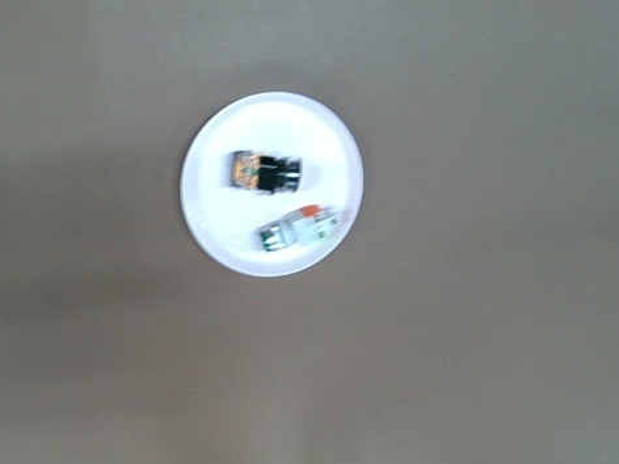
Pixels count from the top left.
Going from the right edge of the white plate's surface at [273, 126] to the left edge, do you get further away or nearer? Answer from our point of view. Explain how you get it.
Normal (right, down, forward): (0.21, 0.27, -0.94)
Result: nearer
